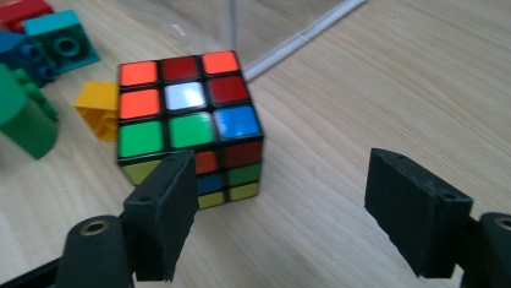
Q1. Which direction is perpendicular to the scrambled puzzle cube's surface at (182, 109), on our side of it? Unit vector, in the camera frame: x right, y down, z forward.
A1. [0.06, -0.50, -0.86]

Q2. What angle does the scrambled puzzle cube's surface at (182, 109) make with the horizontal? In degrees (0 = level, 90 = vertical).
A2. 4°

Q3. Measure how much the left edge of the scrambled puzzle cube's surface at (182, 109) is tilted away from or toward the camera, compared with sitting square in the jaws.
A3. 3° toward the camera

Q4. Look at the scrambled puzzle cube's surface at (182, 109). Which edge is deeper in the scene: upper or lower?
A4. the upper edge

